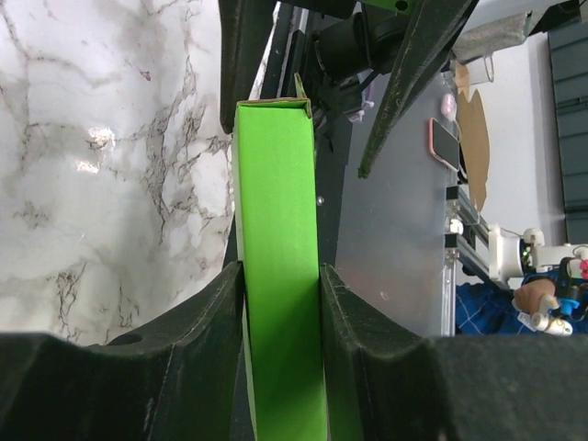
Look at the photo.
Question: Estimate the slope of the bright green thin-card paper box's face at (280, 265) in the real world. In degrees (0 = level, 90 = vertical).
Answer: 38°

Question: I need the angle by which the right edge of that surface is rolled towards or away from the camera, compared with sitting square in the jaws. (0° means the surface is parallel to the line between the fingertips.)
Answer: away by 12°

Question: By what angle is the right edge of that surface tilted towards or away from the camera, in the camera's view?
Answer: away by 9°

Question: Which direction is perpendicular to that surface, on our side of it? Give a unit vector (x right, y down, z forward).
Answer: [0.20, 0.02, -0.98]

